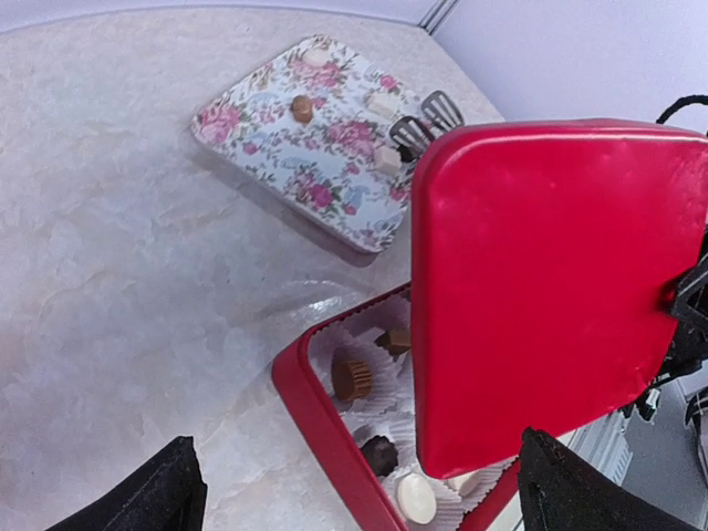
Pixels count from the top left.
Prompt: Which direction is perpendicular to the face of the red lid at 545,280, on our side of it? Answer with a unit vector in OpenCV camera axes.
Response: [0.17, 0.40, -0.90]

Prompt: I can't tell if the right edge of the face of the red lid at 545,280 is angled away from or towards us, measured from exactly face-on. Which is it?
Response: away from us

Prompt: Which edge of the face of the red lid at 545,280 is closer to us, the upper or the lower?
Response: the upper edge

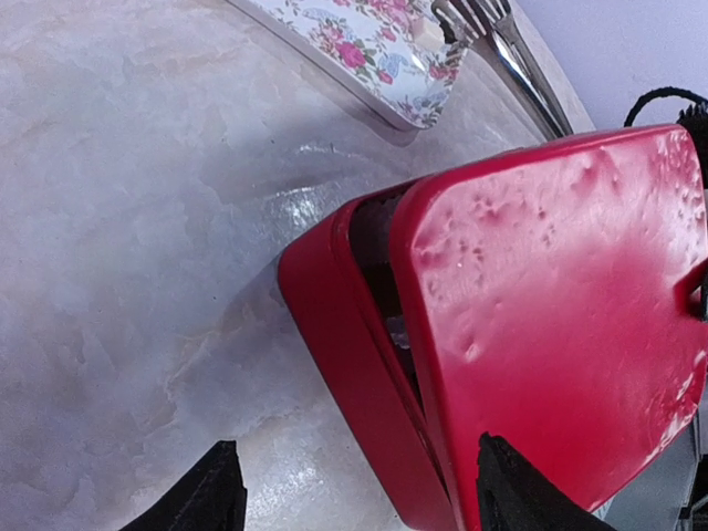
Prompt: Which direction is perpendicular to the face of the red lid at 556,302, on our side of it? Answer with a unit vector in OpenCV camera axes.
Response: [0.23, 0.02, -0.97]

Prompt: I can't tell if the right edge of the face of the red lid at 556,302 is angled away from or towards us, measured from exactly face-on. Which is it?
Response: away from us

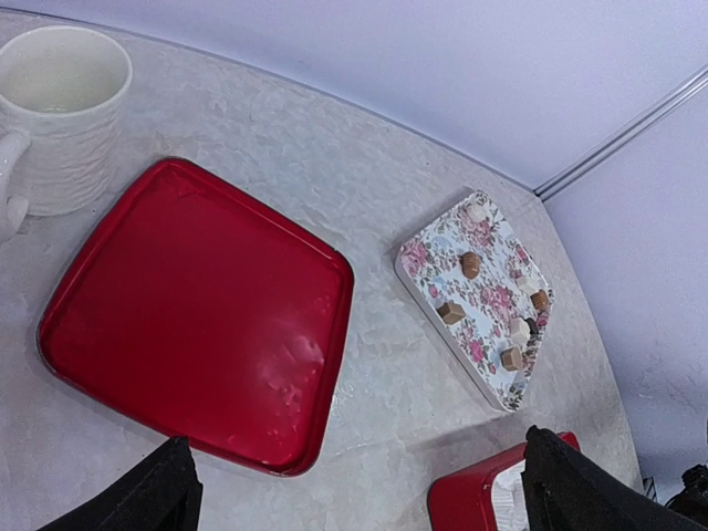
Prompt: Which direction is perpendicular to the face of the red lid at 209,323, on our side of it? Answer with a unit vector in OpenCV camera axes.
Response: [0.58, -0.46, -0.67]

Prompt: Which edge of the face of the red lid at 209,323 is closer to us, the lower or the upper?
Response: the lower edge

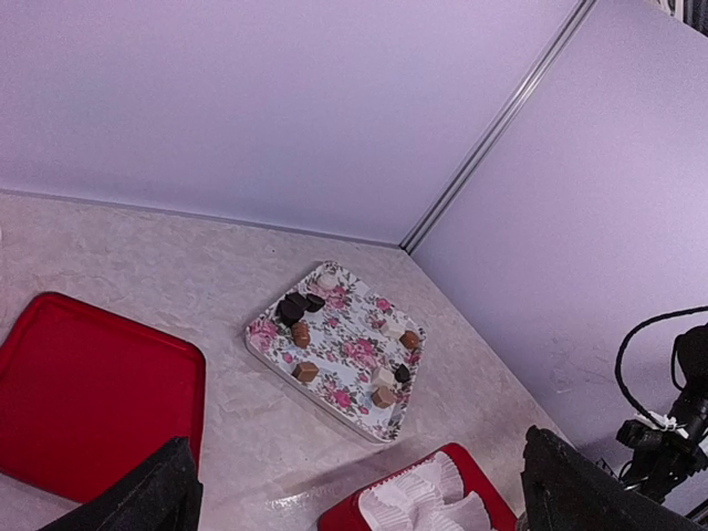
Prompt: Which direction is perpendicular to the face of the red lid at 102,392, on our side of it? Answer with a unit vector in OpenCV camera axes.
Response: [0.54, -0.74, -0.41]

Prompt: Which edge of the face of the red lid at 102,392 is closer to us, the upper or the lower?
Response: the lower edge

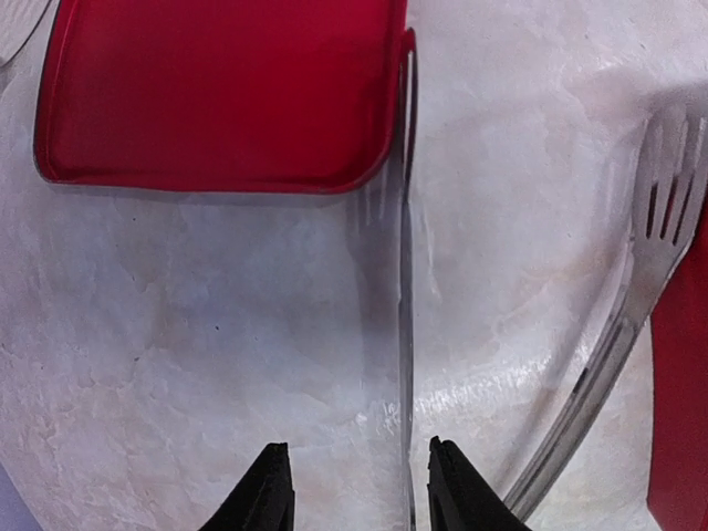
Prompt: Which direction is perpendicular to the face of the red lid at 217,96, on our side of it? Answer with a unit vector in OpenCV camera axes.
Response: [-0.15, 0.15, -0.98]

